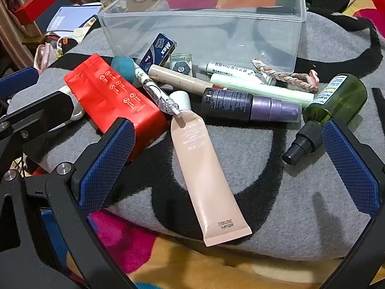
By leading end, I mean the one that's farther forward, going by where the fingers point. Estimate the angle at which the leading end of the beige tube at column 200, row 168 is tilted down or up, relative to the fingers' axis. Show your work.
Ends: upper column 177, row 91; lower column 228, row 242
Axis, lower to upper (right, down, forward): x=-0.24, y=-0.80, z=0.55
Fingers: x=0.14, y=-0.60, z=0.79
Result: up by 21 degrees

